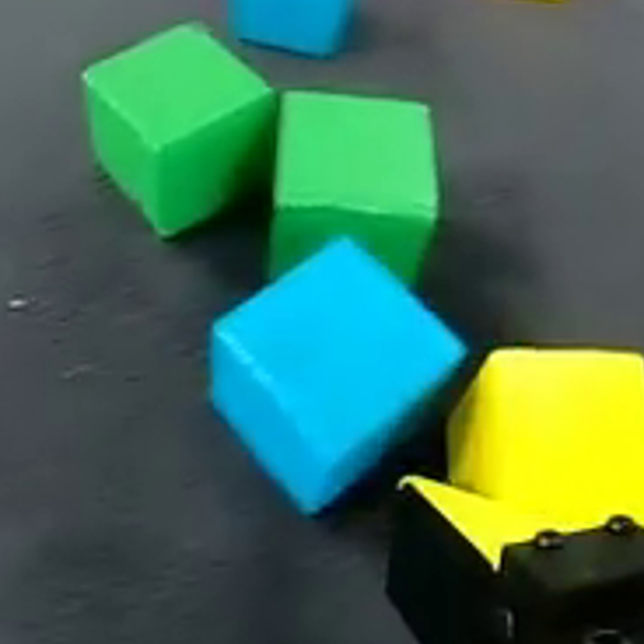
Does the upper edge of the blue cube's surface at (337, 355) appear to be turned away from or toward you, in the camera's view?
away

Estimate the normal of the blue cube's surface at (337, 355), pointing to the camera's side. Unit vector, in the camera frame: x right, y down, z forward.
x=0.10, y=-0.46, z=-0.88

